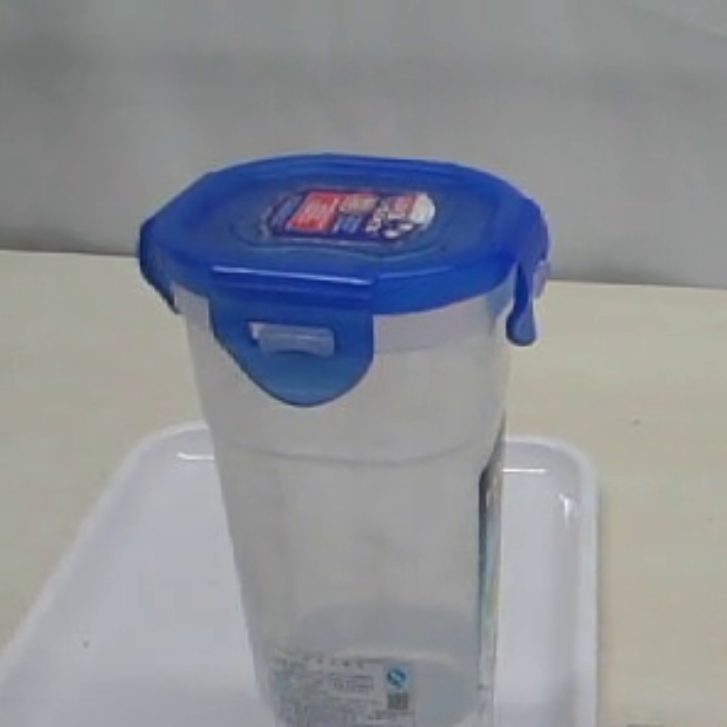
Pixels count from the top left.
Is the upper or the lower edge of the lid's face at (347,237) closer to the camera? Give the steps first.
Normal (right, down, forward): x=-0.05, y=-0.89, z=-0.45
Result: the lower edge
